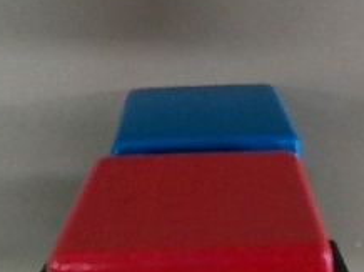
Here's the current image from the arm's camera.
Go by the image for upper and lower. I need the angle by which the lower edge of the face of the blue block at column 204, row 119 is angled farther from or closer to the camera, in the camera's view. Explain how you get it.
Normal (right, down, forward): x=-0.05, y=-0.92, z=-0.39
Result: Closer by 68°.
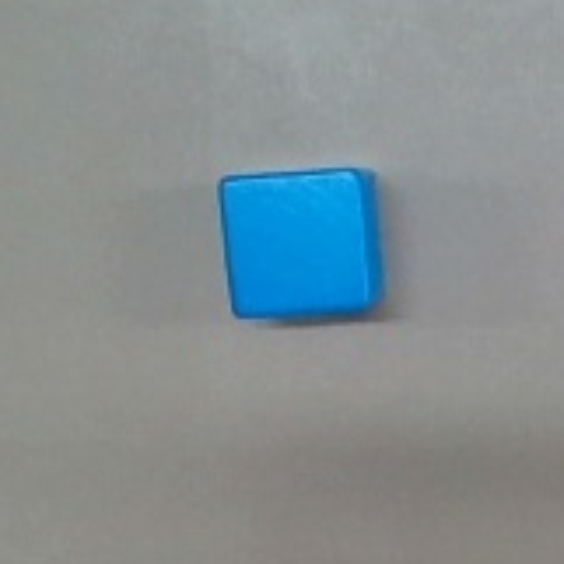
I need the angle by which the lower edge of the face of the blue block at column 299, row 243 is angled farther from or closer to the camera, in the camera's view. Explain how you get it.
Normal (right, down, forward): x=-0.18, y=0.10, z=-0.98
Result: Farther by 4°.
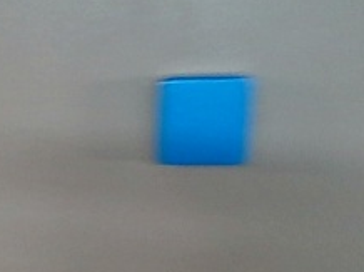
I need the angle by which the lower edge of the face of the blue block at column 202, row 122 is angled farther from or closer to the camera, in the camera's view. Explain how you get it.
Normal (right, down, forward): x=-0.01, y=0.15, z=-0.99
Result: Farther by 7°.
